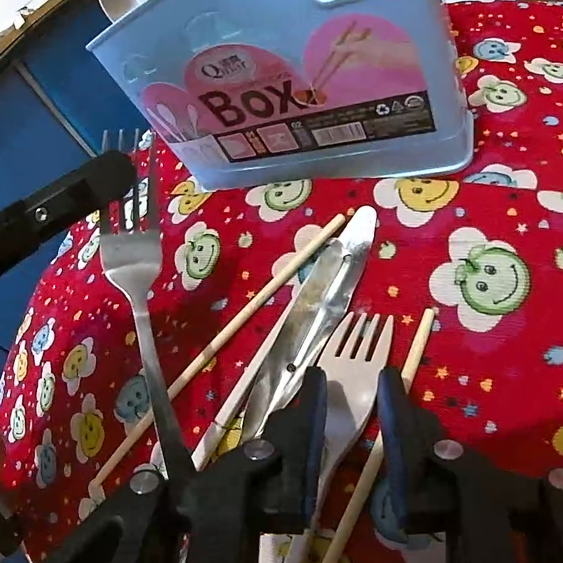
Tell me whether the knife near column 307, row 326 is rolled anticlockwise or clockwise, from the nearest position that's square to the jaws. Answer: Clockwise
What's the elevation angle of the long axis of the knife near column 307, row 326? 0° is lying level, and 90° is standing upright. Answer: 1 degree
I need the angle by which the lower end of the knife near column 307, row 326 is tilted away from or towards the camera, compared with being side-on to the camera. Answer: 13 degrees towards the camera
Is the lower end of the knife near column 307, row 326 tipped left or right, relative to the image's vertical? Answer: Left
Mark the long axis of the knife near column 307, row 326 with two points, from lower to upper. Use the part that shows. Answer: column 243, row 443 and column 373, row 208
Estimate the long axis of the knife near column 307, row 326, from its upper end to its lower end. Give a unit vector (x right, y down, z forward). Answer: (-0.50, 0.83, -0.26)
